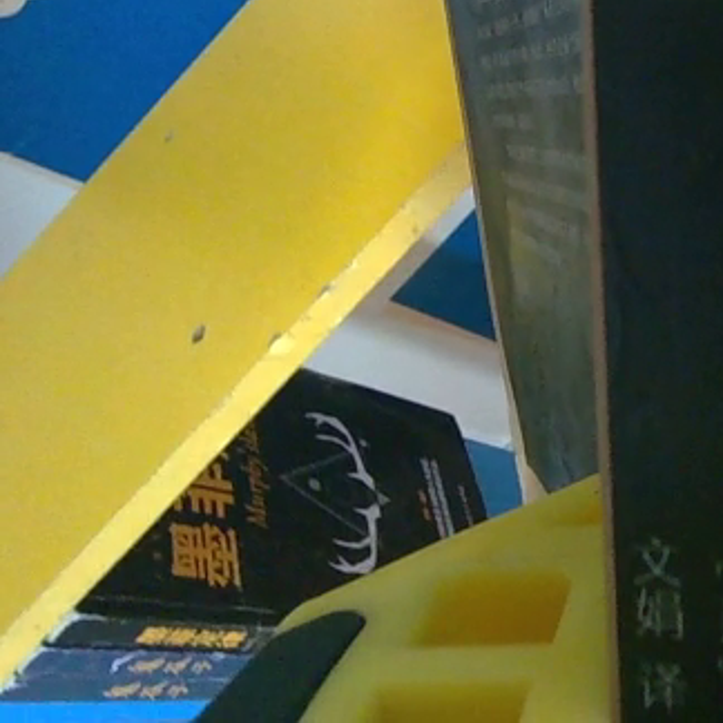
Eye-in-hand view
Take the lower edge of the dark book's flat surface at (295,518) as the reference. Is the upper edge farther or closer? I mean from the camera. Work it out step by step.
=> Normal (right, down, forward): x=0.60, y=-0.61, z=-0.51
Result: Farther.
